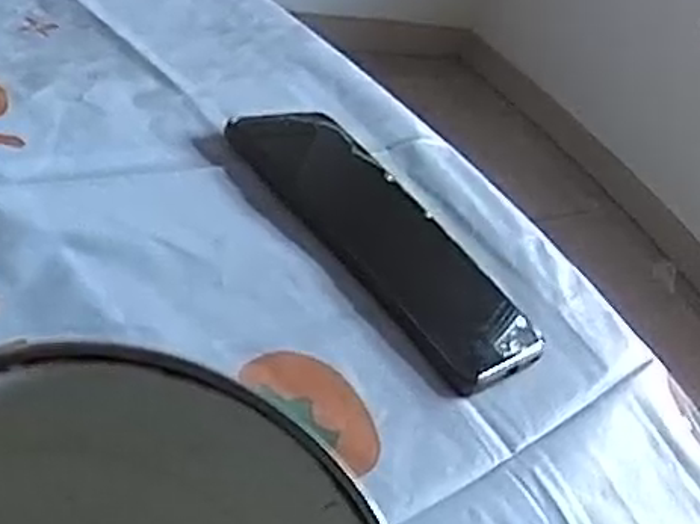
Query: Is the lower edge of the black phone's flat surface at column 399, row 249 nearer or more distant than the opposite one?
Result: Nearer.
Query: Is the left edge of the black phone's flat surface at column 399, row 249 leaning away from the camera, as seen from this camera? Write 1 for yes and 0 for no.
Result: 0
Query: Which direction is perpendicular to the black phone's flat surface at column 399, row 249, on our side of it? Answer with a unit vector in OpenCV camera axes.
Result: [0.47, -0.73, -0.51]
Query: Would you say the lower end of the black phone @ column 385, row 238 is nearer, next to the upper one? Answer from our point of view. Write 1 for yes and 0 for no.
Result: 1
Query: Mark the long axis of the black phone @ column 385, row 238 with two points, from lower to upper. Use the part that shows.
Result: column 513, row 386 and column 247, row 100
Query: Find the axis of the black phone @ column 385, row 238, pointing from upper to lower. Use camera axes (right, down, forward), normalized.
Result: [0.64, 0.67, -0.37]
